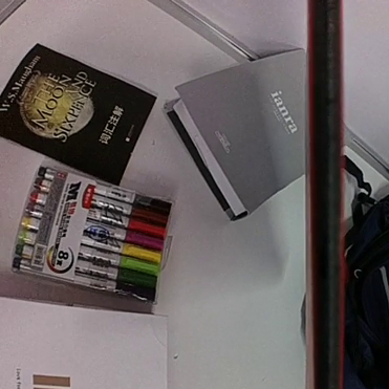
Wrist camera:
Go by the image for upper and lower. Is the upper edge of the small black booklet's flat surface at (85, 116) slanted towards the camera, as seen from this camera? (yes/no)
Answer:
no
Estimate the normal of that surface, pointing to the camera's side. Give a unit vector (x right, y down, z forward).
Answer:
[0.37, -0.27, -0.89]
